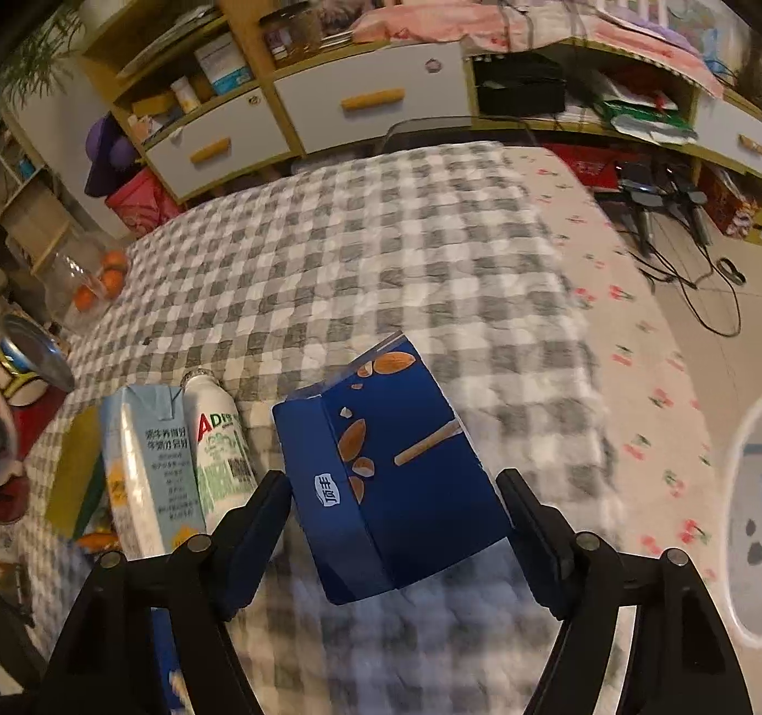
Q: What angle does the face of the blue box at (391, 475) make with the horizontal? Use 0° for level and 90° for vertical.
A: 8 degrees
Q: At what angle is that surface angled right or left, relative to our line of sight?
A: 19 degrees left
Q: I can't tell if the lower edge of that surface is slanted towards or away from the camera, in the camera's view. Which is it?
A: towards
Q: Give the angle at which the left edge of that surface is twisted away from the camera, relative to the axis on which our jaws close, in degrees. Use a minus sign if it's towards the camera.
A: 19
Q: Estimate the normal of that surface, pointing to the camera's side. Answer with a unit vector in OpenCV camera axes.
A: x=-0.35, y=-0.54, z=-0.77
